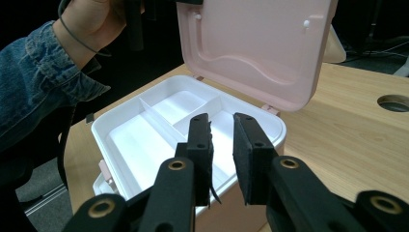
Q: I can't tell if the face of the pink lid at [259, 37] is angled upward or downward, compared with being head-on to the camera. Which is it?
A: downward
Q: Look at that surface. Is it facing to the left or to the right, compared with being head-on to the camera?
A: to the left
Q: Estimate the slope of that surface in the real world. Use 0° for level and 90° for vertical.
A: 78°
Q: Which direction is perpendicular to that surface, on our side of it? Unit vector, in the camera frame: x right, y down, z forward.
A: [-0.79, 0.36, -0.50]
